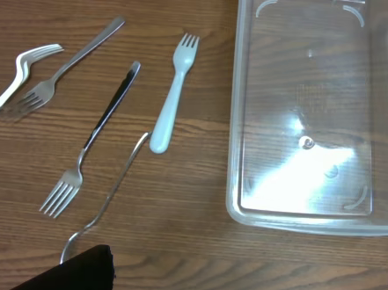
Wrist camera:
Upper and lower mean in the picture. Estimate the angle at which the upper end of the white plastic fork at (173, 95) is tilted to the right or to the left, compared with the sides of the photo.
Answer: Right by 17 degrees.
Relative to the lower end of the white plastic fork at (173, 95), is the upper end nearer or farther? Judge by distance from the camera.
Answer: Farther.
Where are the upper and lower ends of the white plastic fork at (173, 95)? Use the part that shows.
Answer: (191, 34) and (156, 153)
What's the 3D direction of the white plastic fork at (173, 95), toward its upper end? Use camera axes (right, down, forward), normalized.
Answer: (0.25, -0.95, 0.19)
